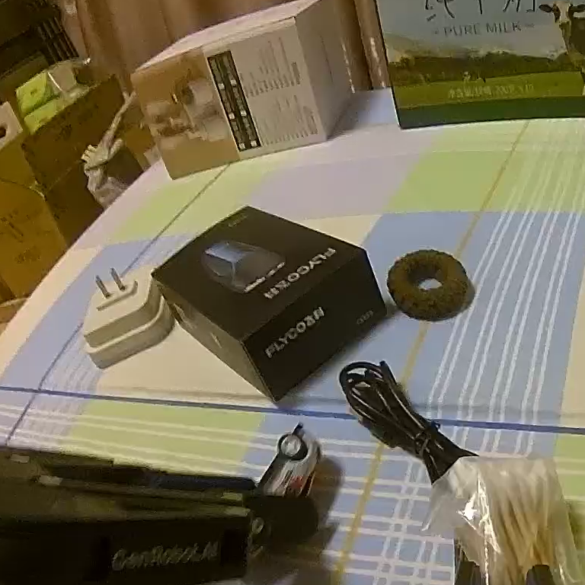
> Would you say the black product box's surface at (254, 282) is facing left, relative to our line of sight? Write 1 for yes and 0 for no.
1
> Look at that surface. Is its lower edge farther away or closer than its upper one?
Closer.
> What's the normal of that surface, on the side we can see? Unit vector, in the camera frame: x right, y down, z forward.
[-0.34, -0.76, -0.55]
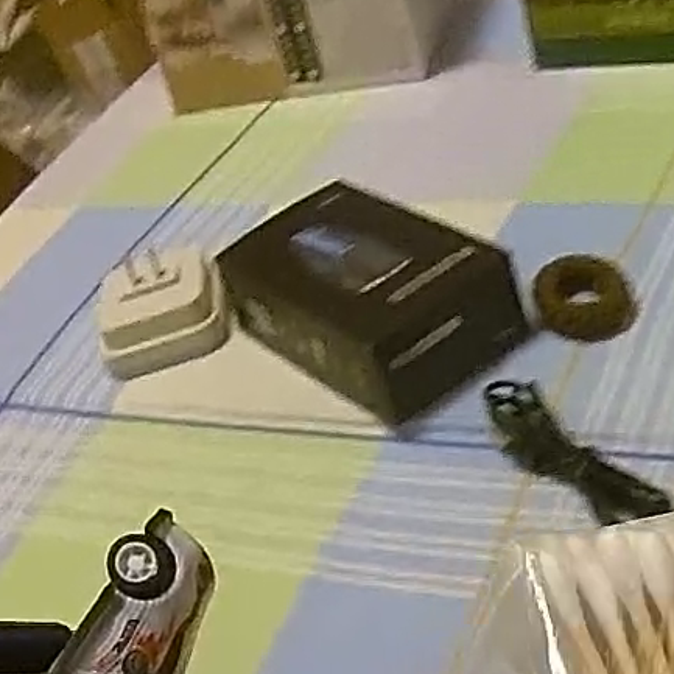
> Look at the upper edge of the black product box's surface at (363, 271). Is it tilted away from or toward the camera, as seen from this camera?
Away.
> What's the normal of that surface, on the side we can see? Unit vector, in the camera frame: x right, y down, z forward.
[-0.27, -0.77, -0.58]
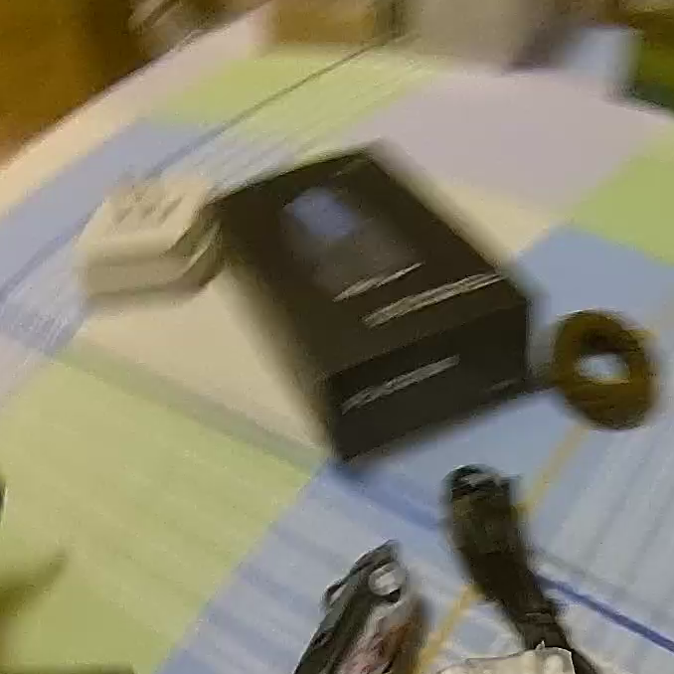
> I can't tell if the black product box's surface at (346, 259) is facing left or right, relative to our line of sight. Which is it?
Left.
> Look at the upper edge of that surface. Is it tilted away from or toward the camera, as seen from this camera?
Away.
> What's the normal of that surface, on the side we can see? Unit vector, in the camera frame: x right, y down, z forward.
[-0.12, -0.71, -0.69]
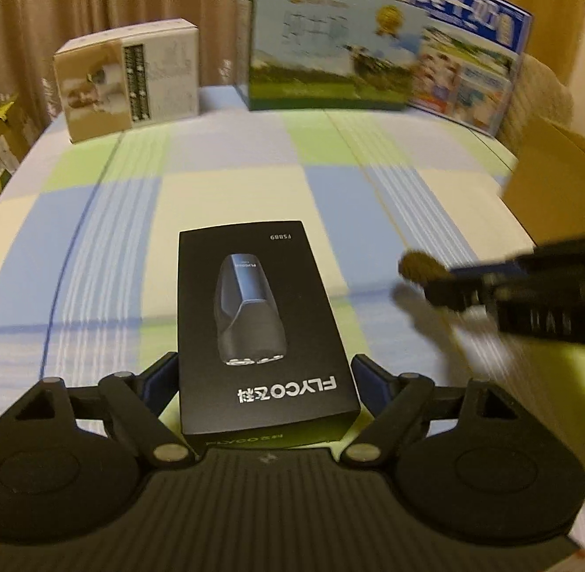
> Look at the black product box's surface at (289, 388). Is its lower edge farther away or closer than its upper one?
Closer.
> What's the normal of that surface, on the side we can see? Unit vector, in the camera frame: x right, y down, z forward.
[0.09, -0.61, -0.78]
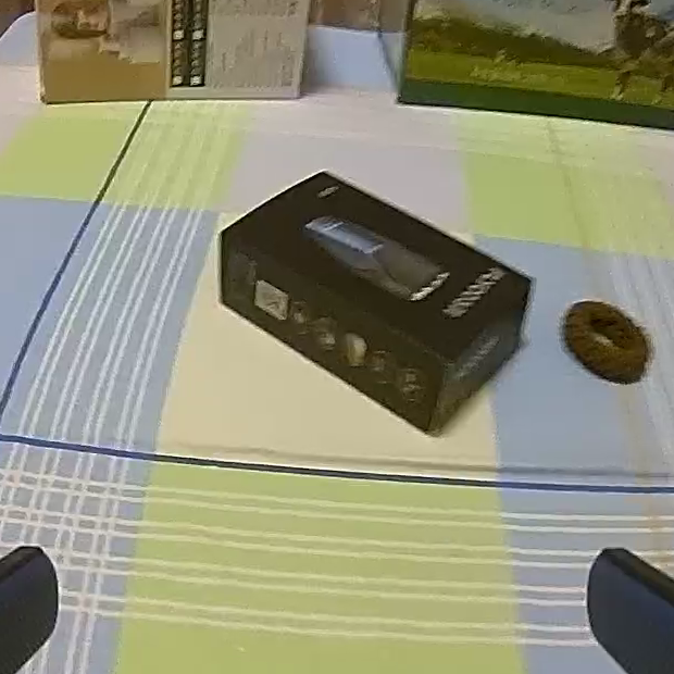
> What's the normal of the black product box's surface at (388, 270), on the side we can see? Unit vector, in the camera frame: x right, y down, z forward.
[0.12, -0.72, -0.68]
